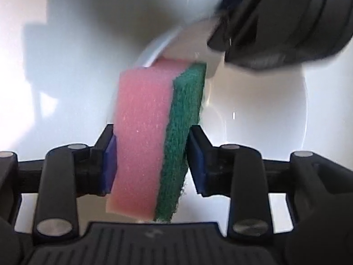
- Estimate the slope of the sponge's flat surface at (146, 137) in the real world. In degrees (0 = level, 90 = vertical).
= 39°
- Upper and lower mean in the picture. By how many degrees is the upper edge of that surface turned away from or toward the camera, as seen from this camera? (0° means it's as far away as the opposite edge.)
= 13° toward the camera
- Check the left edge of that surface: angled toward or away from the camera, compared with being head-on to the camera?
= away from the camera
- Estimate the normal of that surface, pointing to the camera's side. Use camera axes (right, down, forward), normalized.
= (-0.15, 0.20, -0.97)
